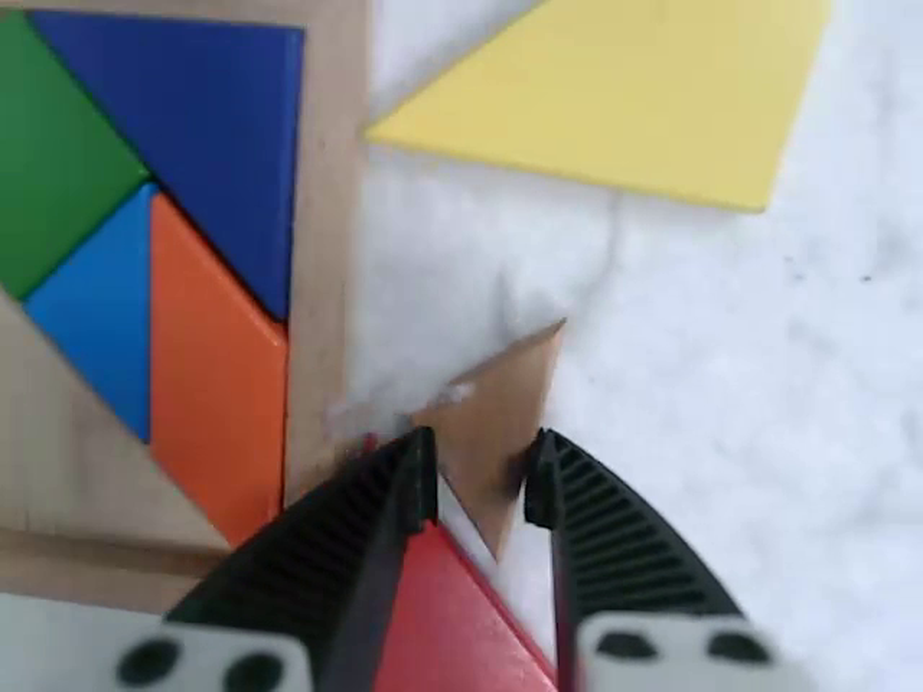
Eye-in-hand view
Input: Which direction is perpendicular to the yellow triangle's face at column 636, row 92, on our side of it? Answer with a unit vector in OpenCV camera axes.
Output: (-0.07, 0.25, -0.97)
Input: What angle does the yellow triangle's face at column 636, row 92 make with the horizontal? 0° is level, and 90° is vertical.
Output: 1 degree
